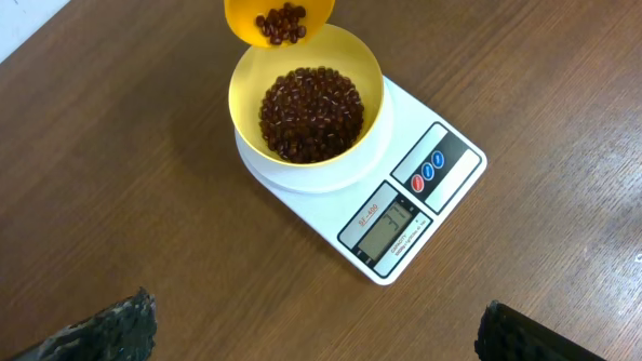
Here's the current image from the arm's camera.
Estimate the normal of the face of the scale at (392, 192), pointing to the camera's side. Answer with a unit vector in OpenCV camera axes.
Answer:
(0.00, -0.20, -0.98)
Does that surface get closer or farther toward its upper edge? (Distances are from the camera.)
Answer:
Farther.
